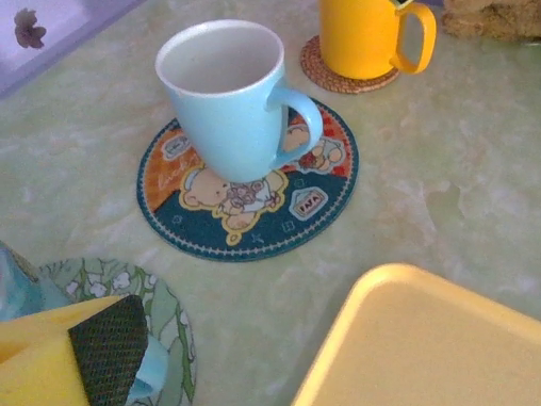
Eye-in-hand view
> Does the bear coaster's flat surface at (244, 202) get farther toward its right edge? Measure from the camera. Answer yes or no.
No.
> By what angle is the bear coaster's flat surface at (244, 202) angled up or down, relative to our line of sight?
35 degrees up.
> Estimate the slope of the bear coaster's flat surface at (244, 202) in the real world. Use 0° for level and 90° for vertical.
0 degrees.
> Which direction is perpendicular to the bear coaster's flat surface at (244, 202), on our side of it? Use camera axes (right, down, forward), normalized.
x=-0.13, y=-0.56, z=-0.82
